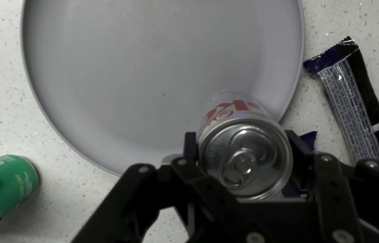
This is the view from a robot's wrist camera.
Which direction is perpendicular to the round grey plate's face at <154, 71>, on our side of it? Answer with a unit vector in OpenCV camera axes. (-0.10, 0.16, -0.98)
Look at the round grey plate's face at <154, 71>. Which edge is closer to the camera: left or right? right
